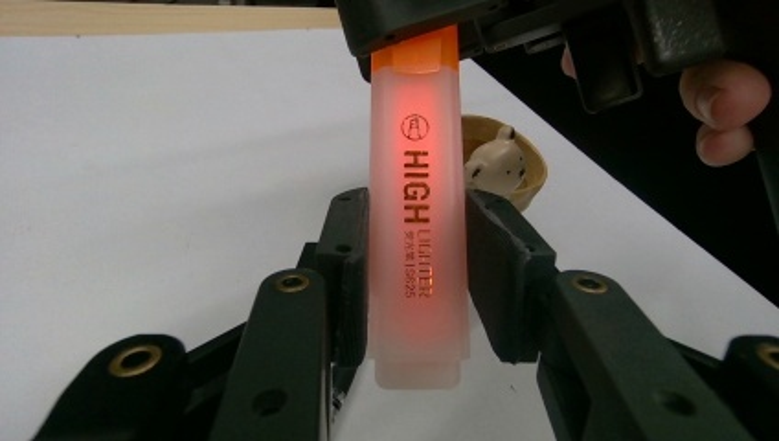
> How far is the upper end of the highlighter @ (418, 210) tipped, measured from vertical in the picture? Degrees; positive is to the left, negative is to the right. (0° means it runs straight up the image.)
1
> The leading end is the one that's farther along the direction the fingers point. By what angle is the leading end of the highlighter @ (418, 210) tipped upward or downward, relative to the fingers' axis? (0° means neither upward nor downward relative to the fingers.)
Up by 66°.
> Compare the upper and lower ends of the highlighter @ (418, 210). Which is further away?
Upper.
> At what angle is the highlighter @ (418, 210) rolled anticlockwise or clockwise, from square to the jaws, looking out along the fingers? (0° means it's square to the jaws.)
Anticlockwise by 1°.
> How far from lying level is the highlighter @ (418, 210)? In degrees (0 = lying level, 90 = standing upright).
34°.
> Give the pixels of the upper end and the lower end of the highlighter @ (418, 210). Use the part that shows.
(415, 28) and (420, 389)
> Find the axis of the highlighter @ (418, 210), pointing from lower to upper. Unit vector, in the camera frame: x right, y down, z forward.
(-0.01, -1.00, 0.09)
